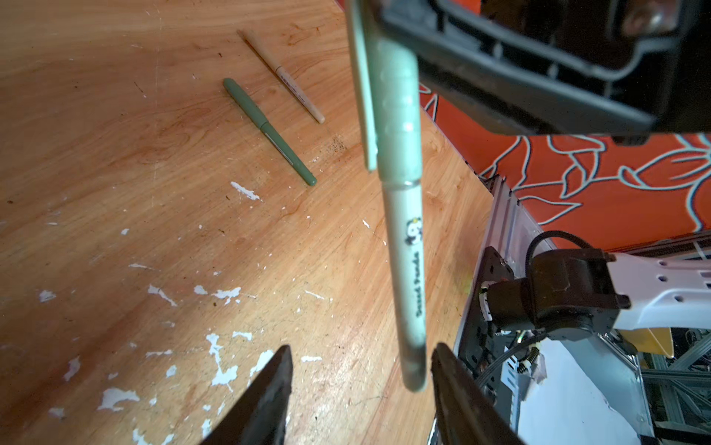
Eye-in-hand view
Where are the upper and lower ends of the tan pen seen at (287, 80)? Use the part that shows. (244, 29) and (323, 122)
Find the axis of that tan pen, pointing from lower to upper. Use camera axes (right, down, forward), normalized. x=-0.68, y=-0.72, z=-0.12
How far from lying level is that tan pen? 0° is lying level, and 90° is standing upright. 0°.
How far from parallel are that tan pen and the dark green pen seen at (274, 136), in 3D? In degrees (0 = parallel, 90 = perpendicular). 2°.
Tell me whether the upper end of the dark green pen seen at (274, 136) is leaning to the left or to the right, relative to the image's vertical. Left.
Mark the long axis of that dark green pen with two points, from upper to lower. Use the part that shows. (225, 78) and (314, 184)
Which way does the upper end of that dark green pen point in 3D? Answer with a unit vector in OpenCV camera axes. x=-0.66, y=-0.74, z=-0.11
